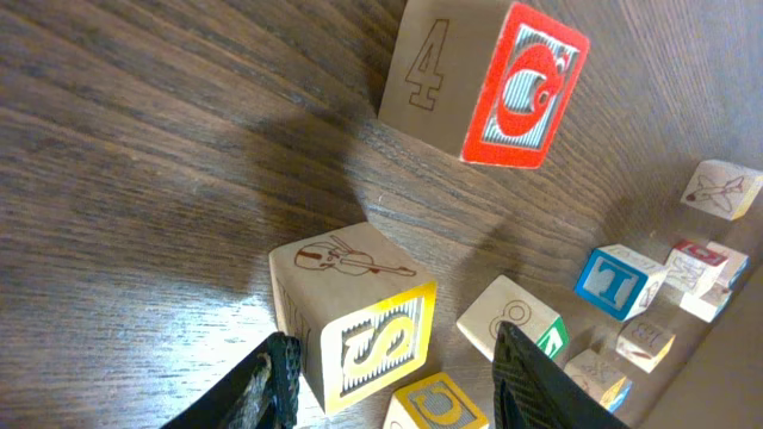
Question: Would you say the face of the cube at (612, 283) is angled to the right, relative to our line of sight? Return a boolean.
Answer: False

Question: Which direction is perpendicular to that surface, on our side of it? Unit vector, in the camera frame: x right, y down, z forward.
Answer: (-0.82, -0.01, -0.57)

